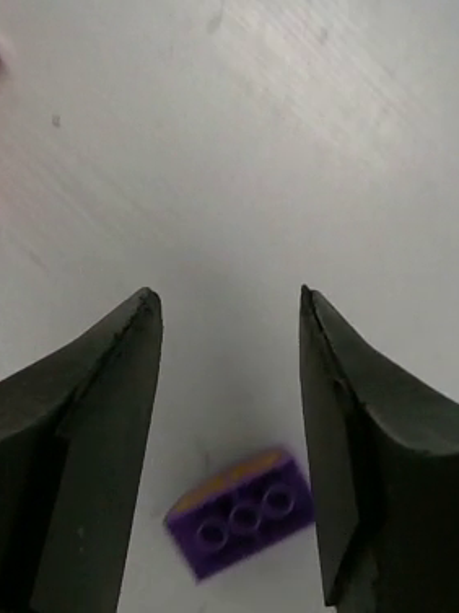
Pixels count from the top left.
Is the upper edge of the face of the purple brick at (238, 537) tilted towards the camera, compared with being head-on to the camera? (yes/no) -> Yes.
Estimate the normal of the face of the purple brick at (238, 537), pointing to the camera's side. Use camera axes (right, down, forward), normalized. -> [-0.05, 0.18, -0.98]
